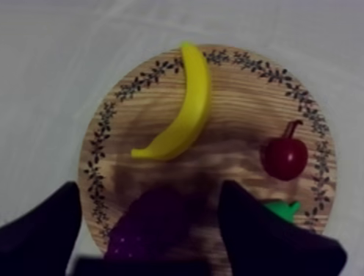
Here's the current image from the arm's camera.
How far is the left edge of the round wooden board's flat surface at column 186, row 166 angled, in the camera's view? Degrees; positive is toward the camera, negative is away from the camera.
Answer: -6
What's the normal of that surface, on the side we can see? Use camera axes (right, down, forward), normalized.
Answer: (-0.12, -0.17, -0.98)
